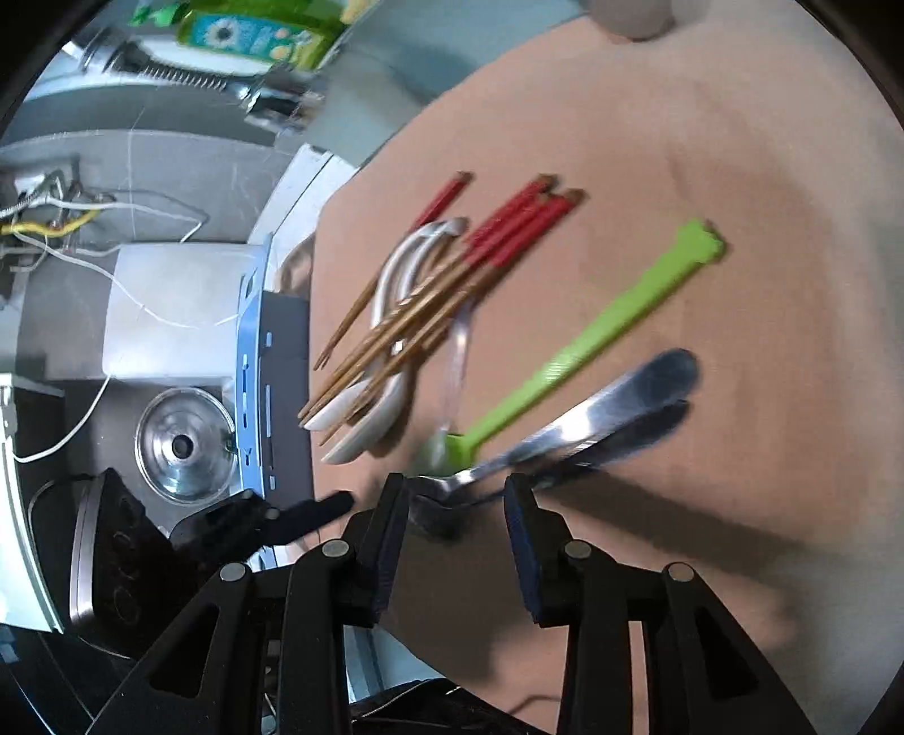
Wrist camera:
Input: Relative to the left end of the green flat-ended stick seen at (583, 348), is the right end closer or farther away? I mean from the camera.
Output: Closer
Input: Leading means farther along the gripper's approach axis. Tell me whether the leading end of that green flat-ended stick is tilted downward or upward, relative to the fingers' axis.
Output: Downward
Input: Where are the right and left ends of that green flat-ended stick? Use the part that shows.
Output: (714, 232) and (443, 460)
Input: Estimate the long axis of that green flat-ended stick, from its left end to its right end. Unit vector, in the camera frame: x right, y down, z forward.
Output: (0.58, -0.60, -0.56)
